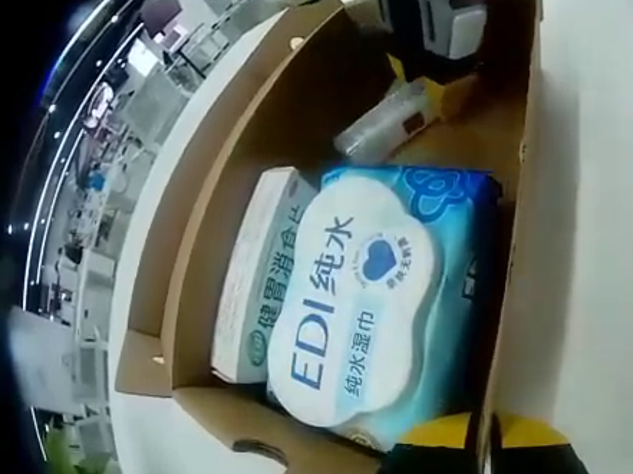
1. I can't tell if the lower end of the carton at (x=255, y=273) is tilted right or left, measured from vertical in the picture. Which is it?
Left.
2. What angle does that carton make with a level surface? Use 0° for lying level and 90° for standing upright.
1°.
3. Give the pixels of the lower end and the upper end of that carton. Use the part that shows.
(x=235, y=383) and (x=294, y=168)
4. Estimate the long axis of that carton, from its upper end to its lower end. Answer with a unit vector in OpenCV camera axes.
(-0.31, 0.93, -0.22)
